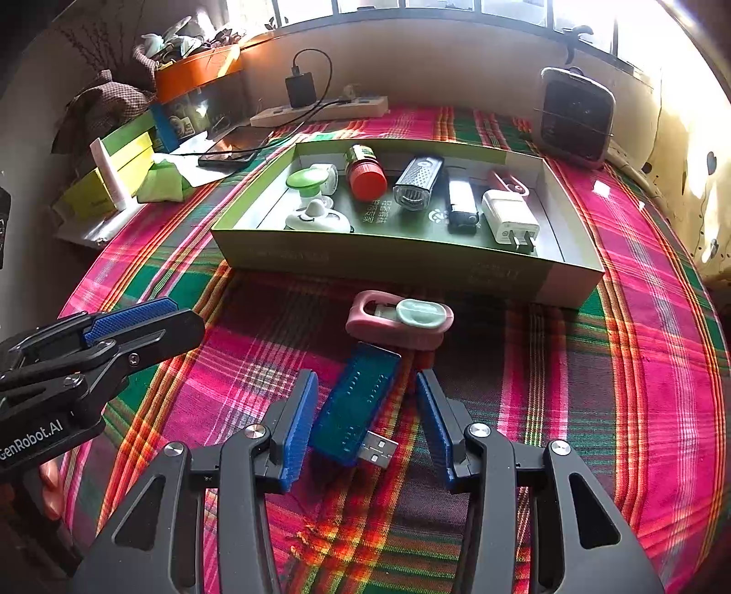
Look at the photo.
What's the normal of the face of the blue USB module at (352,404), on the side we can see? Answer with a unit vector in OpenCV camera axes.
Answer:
x=-0.06, y=-0.58, z=-0.81
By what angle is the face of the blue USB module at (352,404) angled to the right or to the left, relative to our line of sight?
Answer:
left by 6°
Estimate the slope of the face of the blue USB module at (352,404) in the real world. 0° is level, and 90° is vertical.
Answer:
4°
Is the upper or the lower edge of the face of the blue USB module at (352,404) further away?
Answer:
upper
